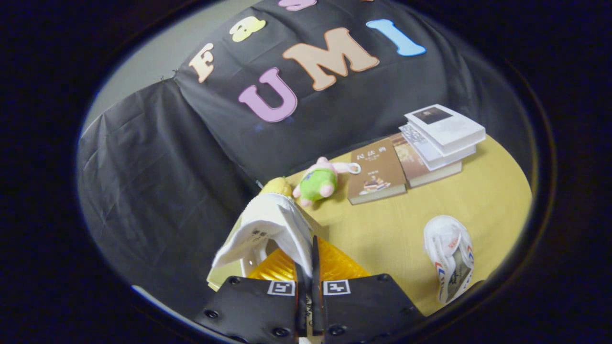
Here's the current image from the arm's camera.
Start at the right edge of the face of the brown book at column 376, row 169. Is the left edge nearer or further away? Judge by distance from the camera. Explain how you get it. Normal (right, down, forward): [-0.54, -0.72, -0.45]
Result: further away
